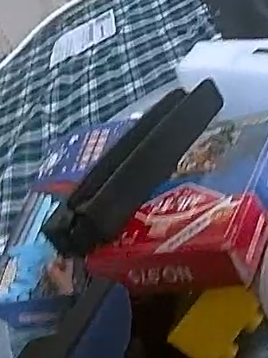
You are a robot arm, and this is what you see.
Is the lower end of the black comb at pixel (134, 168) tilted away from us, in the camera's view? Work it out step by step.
Ends: lower (59, 255); upper (213, 82)
Axis, upper to lower (right, down, forward): [-0.55, 0.62, -0.55]
Result: No.
